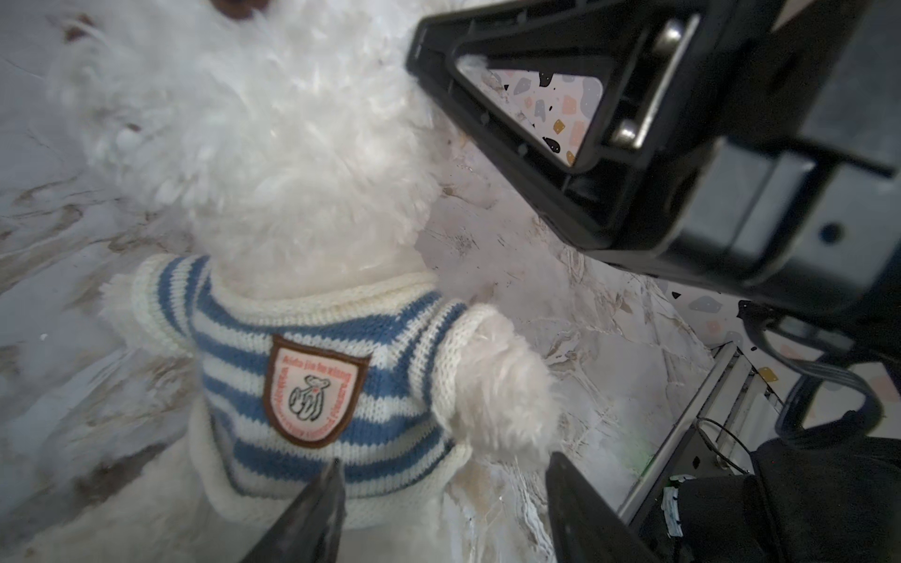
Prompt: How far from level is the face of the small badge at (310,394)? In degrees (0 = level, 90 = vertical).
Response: 47°

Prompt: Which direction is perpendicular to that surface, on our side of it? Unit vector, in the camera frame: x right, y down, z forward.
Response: x=-0.05, y=0.05, z=-1.00

